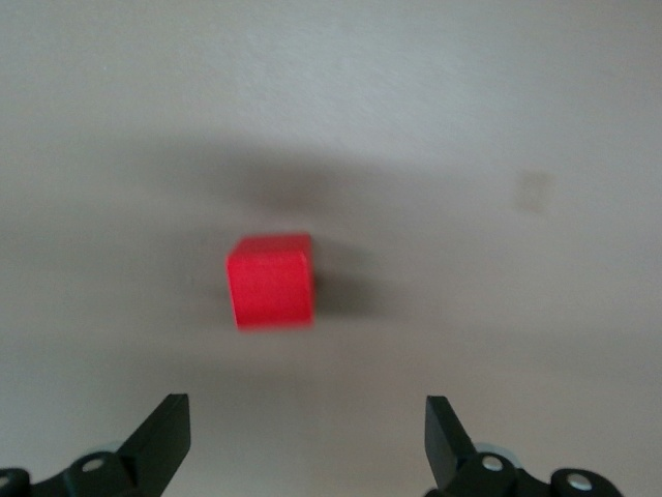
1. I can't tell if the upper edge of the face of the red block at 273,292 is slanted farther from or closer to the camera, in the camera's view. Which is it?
closer to the camera
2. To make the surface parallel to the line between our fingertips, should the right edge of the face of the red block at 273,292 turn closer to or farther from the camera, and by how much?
turn it 1 degree closer to the camera
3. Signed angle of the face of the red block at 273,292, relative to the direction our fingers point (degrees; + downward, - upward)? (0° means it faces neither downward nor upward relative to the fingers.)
12
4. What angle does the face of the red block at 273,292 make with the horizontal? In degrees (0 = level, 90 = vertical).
1 degree
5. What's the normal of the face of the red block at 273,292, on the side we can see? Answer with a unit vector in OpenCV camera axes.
[0.01, 0.28, -0.96]
